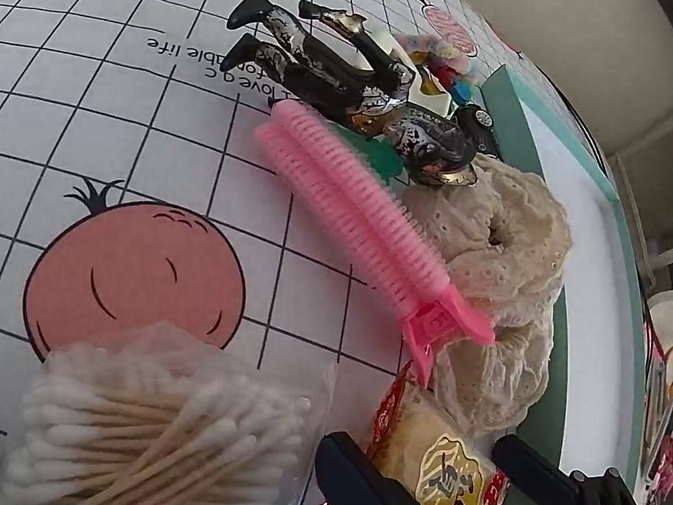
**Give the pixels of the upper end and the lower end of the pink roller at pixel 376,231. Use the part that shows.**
268,112 and 463,366

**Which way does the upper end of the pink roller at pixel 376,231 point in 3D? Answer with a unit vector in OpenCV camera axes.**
[-0.62, -0.78, 0.10]

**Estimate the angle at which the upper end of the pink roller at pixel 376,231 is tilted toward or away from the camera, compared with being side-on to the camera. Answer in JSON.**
{"direction": "away", "degrees": 5}

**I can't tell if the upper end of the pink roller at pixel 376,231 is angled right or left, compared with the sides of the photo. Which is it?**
Left

